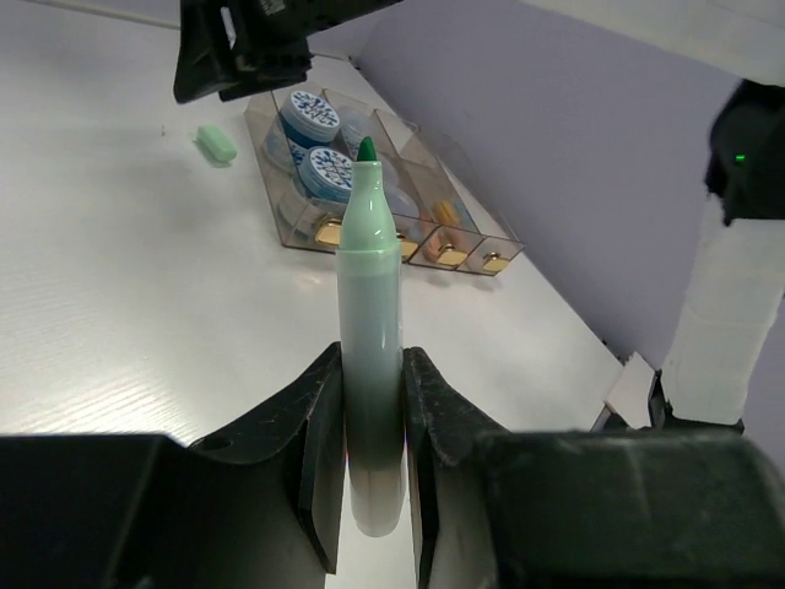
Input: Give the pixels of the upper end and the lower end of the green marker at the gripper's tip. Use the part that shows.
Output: (363,138) and (377,535)
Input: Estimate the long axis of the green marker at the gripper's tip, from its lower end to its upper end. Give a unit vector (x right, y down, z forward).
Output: (-0.02, -0.97, -0.24)
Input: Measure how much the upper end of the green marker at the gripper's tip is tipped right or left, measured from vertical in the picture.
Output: 2° left.
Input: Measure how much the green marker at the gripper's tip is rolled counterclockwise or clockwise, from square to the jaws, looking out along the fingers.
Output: 1° counterclockwise.
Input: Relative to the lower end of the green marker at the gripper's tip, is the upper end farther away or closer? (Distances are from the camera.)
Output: Closer.
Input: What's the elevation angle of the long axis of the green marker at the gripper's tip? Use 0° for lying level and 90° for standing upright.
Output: 46°.
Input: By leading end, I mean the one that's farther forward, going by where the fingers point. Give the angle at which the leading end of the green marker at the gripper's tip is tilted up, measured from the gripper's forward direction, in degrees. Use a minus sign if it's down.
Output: 54
